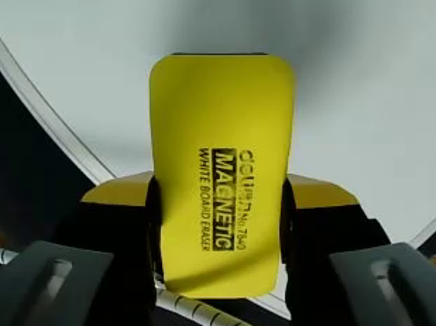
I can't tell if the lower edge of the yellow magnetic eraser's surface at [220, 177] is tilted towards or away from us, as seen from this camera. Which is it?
away
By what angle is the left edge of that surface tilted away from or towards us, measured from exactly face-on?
away by 1 degree
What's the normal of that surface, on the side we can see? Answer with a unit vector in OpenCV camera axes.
(-0.03, 0.39, -0.92)
